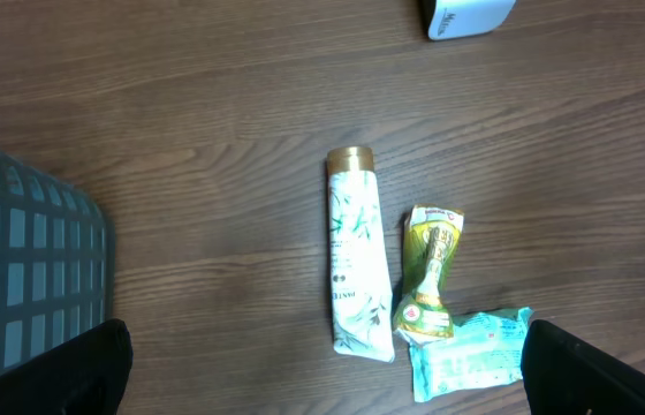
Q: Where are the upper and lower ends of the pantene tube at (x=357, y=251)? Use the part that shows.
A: (x=351, y=147) and (x=364, y=362)
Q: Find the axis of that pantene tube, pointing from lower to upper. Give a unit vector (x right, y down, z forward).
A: (-0.05, -0.99, 0.13)
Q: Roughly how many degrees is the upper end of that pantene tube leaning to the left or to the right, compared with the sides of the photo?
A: 3 degrees to the left
